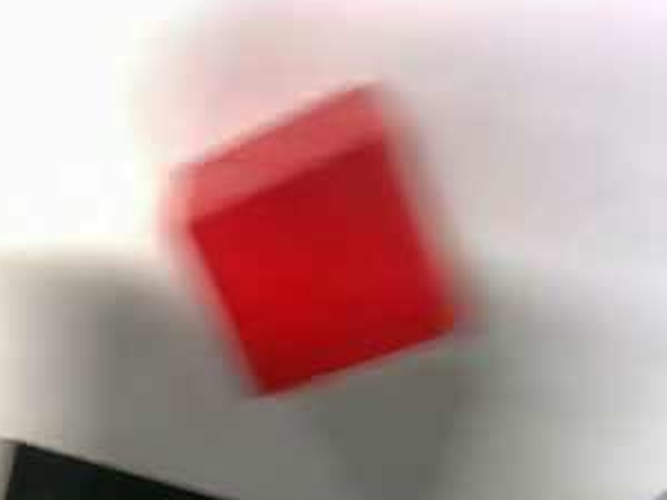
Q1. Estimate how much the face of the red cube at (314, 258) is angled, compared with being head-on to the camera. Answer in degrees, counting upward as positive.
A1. -20

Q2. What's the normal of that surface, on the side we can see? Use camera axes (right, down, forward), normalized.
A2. x=0.10, y=0.33, z=-0.94

